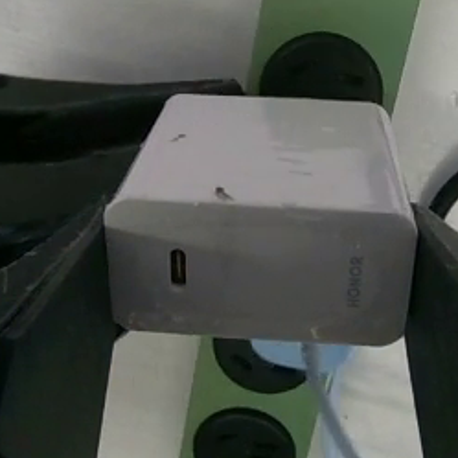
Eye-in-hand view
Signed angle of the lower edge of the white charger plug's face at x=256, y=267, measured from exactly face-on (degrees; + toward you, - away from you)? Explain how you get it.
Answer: Normal (right, down, forward): [-0.14, 0.40, -0.91]
Result: -26
